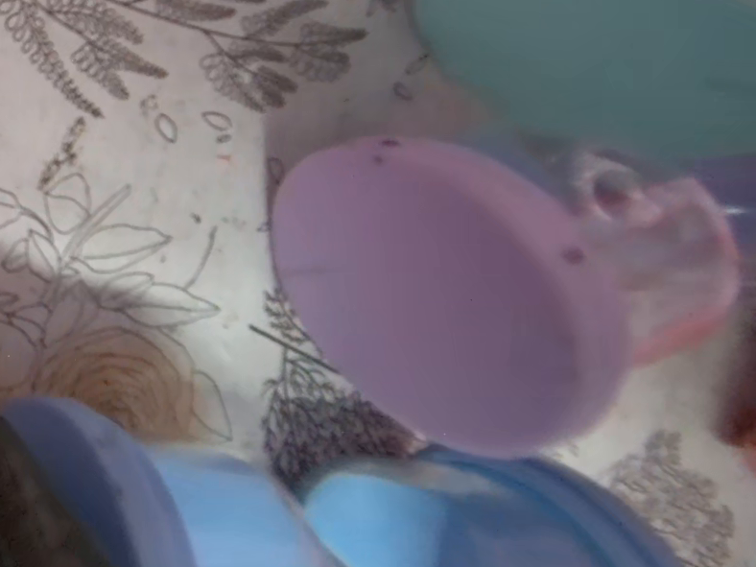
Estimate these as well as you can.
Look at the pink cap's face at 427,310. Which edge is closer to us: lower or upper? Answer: The upper edge.
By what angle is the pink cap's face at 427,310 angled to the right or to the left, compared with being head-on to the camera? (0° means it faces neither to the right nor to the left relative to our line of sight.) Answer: 36° to the left.
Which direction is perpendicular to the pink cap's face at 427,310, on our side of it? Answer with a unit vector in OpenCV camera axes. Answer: (-0.58, 0.35, -0.74)
